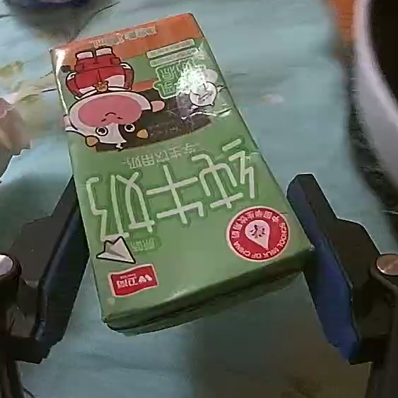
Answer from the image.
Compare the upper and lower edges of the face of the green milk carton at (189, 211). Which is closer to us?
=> lower
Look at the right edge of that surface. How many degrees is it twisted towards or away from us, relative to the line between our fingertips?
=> away by 1°
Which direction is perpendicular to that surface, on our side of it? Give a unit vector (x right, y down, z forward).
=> x=0.04, y=-0.35, z=-0.93
